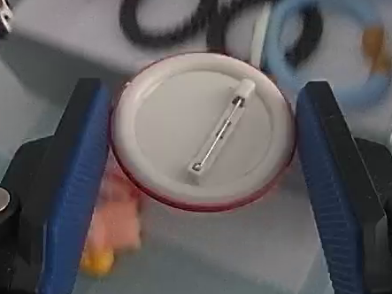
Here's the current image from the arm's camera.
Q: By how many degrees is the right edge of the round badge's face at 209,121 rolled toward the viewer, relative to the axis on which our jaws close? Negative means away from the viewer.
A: 0
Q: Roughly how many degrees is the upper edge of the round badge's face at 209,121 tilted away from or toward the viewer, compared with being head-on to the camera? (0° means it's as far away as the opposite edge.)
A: 28° away
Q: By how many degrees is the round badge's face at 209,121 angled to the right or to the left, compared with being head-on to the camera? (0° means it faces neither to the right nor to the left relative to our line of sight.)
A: 0°
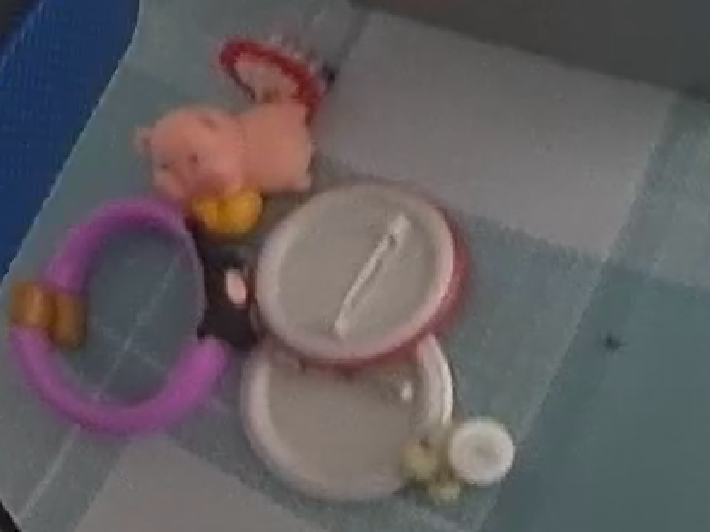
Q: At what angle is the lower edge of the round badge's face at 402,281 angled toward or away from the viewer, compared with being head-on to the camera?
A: 26° toward
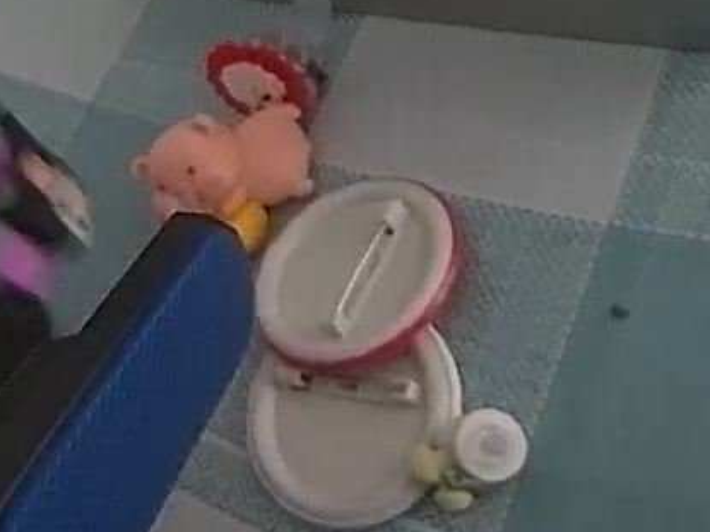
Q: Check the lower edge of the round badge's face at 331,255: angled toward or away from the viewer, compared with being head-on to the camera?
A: toward
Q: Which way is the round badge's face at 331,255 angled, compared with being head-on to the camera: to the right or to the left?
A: left
